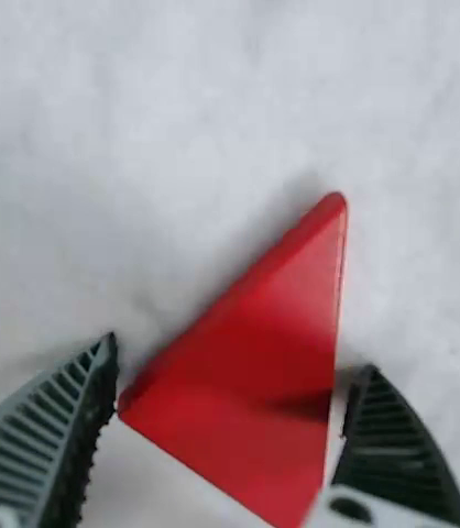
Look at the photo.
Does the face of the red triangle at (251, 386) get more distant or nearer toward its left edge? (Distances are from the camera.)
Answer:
nearer
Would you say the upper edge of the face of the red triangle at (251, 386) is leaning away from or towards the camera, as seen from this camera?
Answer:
towards
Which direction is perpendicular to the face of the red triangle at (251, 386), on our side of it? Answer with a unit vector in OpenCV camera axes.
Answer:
[0.15, 0.48, -0.87]
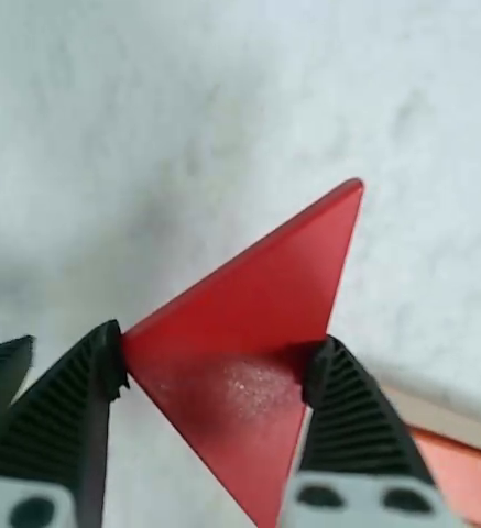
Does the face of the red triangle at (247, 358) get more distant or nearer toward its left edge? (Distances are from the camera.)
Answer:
nearer
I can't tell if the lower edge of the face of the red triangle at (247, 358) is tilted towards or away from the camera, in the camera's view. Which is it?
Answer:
away
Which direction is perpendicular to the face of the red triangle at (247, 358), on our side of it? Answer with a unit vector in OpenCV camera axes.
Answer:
[0.17, 0.35, -0.92]
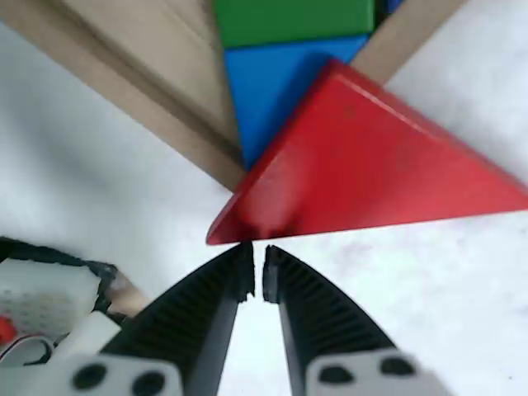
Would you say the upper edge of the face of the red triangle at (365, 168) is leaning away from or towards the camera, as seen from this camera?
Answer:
towards
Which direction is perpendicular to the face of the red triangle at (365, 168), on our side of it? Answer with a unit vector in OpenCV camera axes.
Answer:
[-0.11, 0.66, -0.74]
